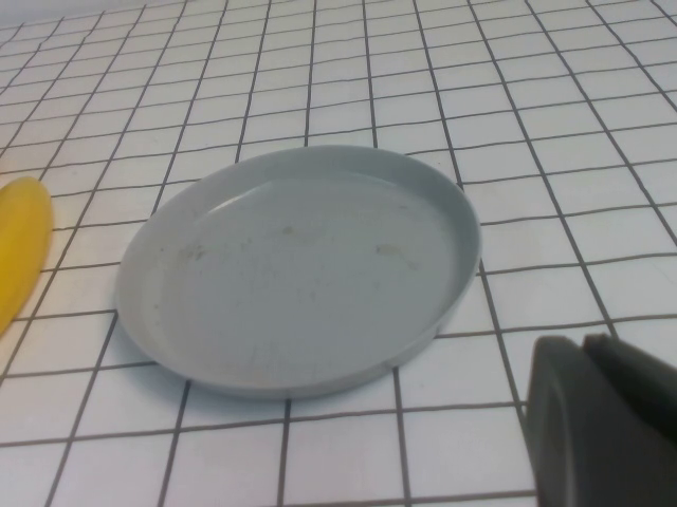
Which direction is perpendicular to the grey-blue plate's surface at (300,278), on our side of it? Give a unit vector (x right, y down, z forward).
[-0.11, -0.74, -0.67]
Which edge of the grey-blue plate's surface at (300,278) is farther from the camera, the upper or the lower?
Upper
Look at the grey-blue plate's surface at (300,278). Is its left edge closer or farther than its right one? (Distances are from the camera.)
Farther
